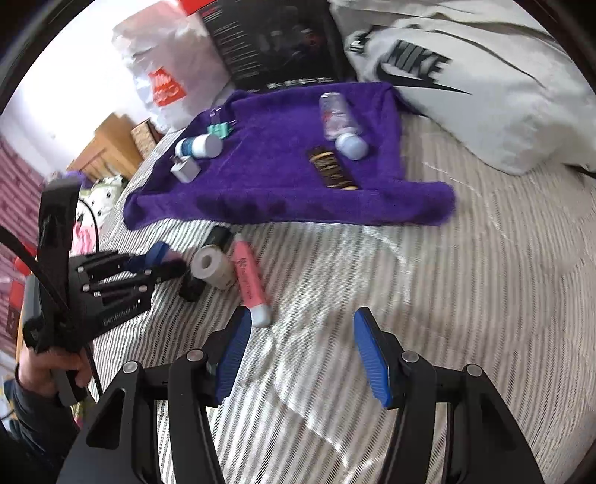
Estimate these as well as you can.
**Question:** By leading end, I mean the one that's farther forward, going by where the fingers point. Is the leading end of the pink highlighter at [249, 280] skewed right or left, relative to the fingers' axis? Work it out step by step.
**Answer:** Ends: upper [237, 233]; lower [263, 327]
Axis, lower to upper (right, down, forward): (-0.34, -0.74, 0.59)
Fingers: (0.02, -0.21, 0.98)
Result: Left

